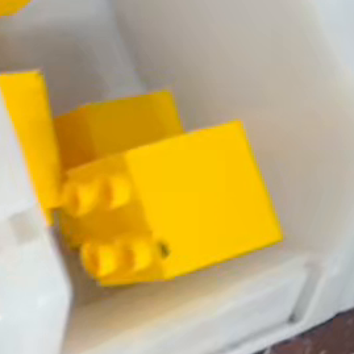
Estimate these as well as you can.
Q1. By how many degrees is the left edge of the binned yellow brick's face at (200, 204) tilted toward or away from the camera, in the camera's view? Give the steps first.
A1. Normal (right, down, forward): (0.59, -0.18, -0.79)
Result: toward by 38 degrees

